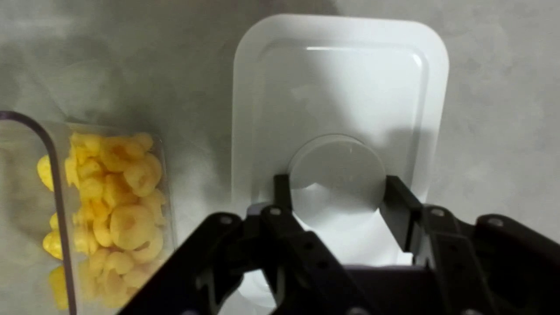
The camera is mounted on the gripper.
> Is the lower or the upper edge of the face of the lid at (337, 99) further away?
the lower edge
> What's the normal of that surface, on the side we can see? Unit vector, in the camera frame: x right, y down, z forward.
x=0.05, y=0.31, z=-0.95
